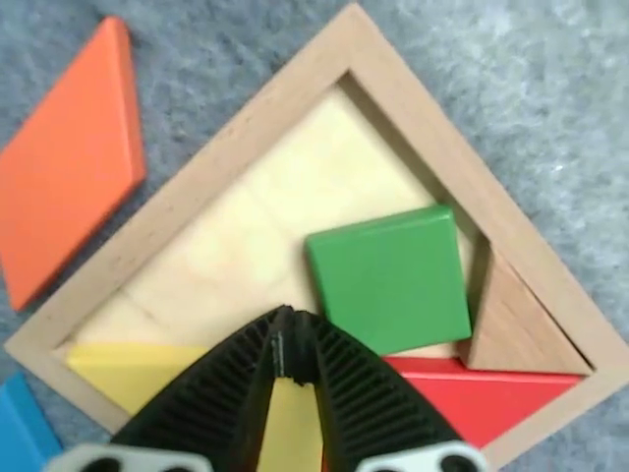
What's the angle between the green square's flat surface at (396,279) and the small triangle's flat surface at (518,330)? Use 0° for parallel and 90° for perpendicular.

1 degree

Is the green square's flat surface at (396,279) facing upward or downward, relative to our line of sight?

Down

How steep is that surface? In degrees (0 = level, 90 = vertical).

1 degree

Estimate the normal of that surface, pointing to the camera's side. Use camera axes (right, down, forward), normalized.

[-0.02, 0.32, -0.95]

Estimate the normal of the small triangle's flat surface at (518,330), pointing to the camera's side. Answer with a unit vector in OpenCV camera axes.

[-0.01, 0.30, -0.95]

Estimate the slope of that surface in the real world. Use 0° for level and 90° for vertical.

0 degrees

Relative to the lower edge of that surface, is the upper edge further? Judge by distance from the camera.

No

